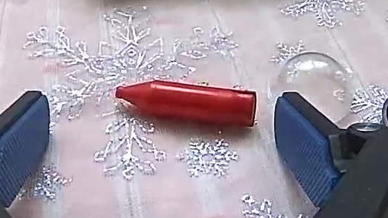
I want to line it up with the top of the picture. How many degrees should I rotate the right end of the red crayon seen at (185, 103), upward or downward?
turn it 7 degrees upward
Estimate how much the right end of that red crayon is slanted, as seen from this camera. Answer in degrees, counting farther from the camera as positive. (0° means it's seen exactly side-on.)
-6
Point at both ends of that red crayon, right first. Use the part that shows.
(256, 111) and (115, 93)
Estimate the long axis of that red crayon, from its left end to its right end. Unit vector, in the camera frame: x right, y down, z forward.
x=0.99, y=0.13, z=-0.09
